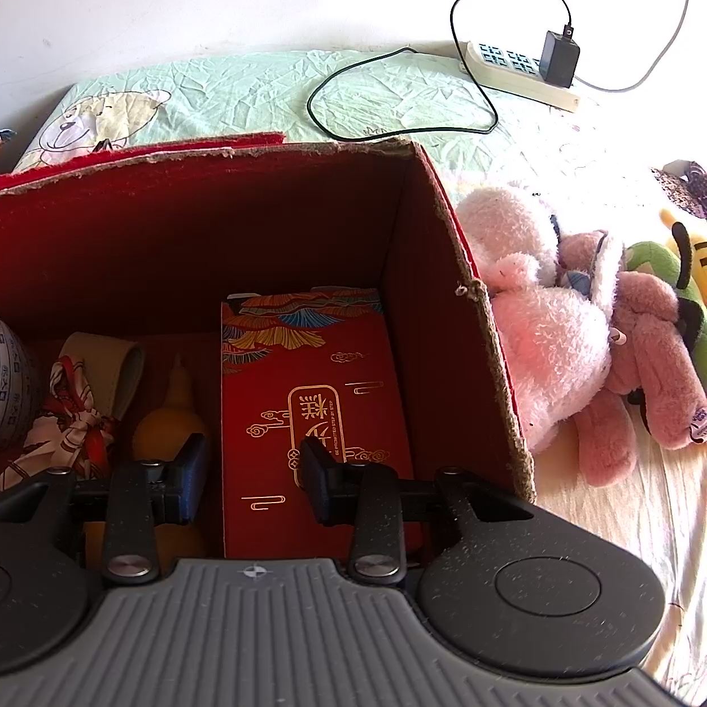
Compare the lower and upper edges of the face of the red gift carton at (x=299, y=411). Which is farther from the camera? upper
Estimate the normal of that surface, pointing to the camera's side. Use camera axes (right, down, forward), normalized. x=0.13, y=-0.47, z=-0.87
